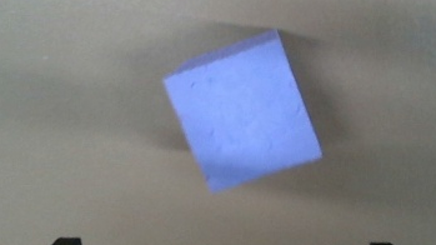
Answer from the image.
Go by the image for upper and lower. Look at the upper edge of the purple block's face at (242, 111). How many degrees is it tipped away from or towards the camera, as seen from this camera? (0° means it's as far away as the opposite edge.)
14 deg towards the camera
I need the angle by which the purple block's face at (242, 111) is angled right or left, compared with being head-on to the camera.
2 deg left
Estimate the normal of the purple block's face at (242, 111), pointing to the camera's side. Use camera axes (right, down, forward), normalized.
[-0.09, 0.26, -0.96]
